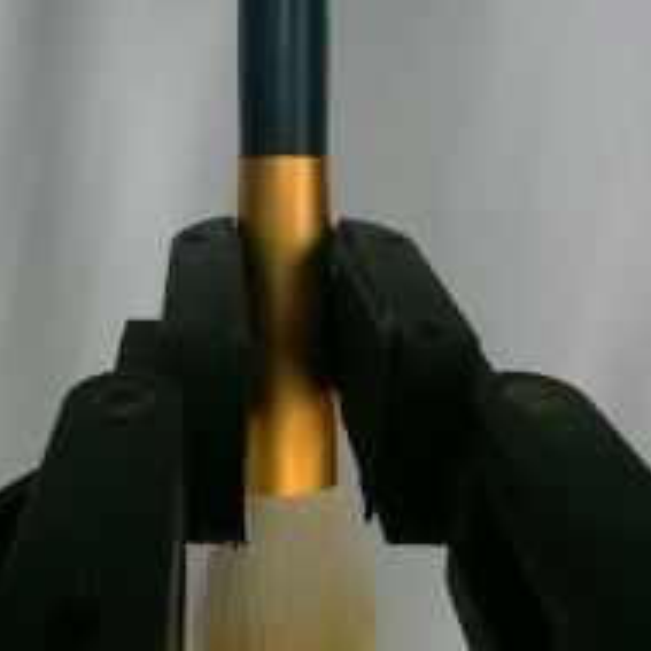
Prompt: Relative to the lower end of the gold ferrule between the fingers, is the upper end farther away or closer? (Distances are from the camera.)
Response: Closer.

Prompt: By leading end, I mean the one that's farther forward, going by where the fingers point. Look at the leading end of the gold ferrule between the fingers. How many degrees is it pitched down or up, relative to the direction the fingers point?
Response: Up by 74 degrees.

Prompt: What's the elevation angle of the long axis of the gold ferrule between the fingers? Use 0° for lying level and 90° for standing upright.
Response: 2 degrees.

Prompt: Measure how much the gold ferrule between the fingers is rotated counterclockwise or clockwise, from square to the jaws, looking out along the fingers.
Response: Counterclockwise by 2 degrees.

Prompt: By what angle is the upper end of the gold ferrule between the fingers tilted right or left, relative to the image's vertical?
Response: Left by 1 degree.

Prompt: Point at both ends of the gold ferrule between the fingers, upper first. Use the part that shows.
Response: (284, 156) and (291, 494)

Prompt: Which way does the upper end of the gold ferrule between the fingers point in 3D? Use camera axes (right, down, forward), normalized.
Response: x=-0.01, y=-0.99, z=-0.15

